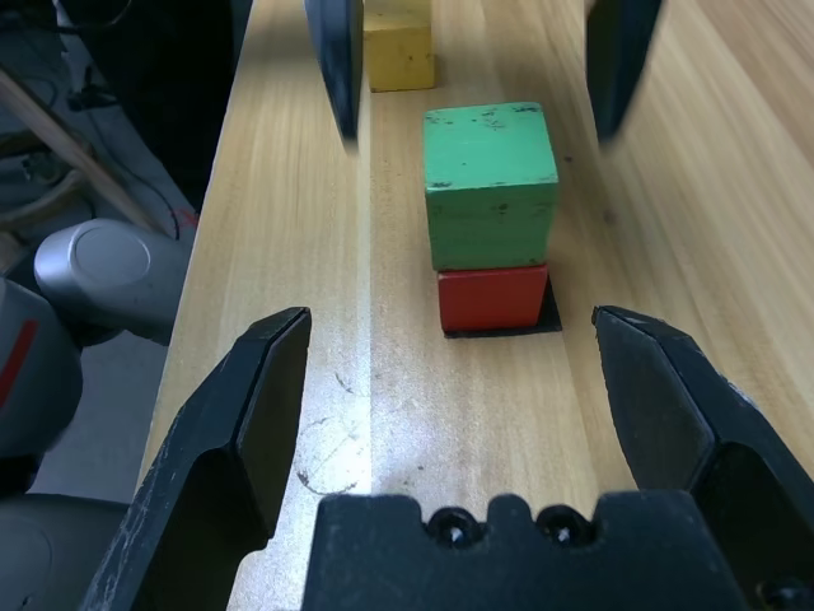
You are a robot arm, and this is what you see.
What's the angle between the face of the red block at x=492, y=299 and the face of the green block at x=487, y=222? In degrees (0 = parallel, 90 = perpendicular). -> 0°
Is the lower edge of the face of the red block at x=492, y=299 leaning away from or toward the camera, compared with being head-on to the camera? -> away
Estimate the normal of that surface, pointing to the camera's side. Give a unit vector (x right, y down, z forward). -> (0.01, 0.82, -0.57)
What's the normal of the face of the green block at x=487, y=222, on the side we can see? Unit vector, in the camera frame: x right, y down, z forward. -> (0.02, 0.82, -0.58)
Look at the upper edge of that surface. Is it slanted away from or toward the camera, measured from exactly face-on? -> toward
